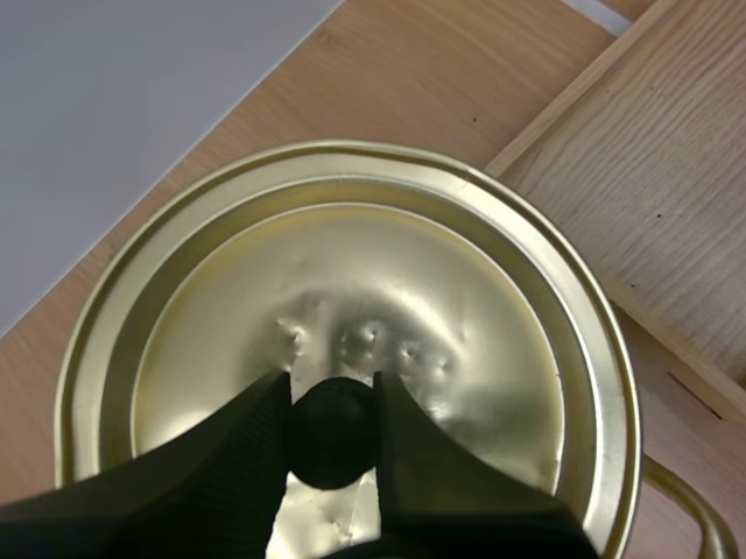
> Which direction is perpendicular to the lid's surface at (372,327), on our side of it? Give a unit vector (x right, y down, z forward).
x=-0.06, y=-0.04, z=-1.00
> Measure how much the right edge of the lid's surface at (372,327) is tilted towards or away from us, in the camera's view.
3 deg towards
